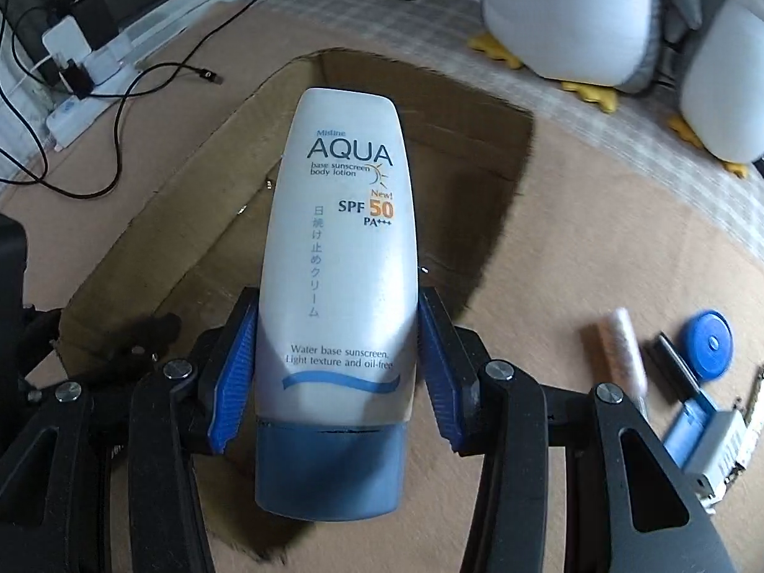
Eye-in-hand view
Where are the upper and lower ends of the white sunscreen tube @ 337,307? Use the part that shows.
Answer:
349,89 and 324,521
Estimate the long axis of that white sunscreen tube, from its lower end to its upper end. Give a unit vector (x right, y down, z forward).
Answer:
x=0.02, y=-0.98, z=0.18
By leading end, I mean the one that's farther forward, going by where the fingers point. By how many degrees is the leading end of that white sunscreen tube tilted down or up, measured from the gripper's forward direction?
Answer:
52 deg up
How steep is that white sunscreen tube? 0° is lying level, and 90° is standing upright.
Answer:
10 deg
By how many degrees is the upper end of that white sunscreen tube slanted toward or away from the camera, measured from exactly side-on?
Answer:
10 deg away
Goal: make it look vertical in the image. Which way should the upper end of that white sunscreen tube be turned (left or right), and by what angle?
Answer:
Turn it 3 deg left
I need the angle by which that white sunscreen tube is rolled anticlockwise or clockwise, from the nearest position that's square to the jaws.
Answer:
4 deg clockwise
